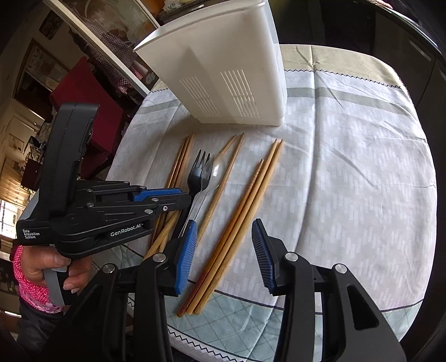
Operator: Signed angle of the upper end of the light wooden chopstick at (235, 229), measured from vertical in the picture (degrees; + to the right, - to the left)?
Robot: 27
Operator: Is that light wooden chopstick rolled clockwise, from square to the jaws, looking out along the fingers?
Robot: Yes.
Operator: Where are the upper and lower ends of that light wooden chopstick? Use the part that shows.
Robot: (277, 139) and (188, 313)
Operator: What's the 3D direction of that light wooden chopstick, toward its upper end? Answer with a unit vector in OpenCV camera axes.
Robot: x=0.45, y=-0.88, z=0.15
